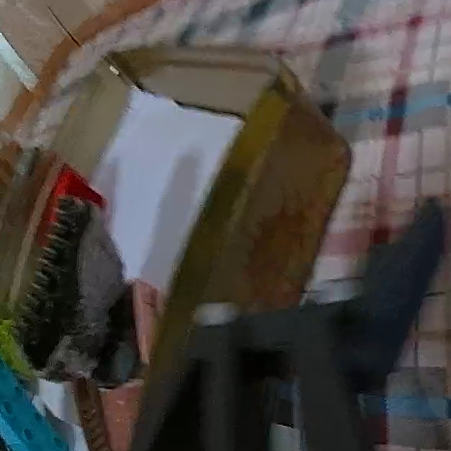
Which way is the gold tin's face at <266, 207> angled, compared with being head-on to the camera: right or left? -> Right
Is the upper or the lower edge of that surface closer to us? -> The upper edge
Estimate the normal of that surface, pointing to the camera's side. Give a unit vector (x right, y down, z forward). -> (0.59, 0.19, -0.78)
